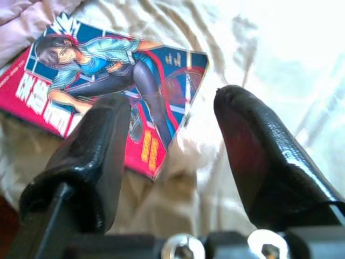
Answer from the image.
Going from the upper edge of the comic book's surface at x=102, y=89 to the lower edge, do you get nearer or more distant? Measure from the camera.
nearer

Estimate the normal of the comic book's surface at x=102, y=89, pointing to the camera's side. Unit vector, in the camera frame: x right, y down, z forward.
x=0.00, y=-0.46, z=-0.89

